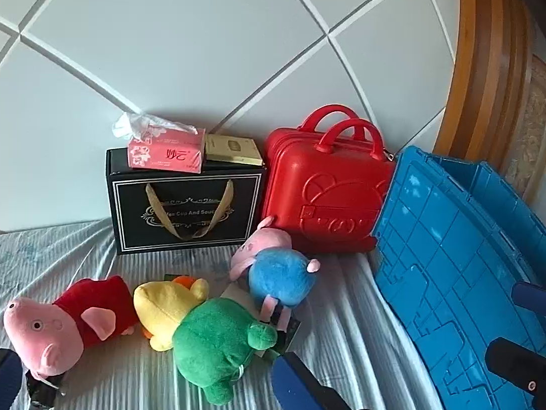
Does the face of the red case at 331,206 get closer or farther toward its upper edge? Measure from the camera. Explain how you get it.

Normal (right, down, forward): [0.30, 0.54, -0.79]
Result: Closer.

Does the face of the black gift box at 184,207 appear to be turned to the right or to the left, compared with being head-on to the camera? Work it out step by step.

Normal (right, down, forward): [0.37, 0.58, -0.73]
Result: To the right.

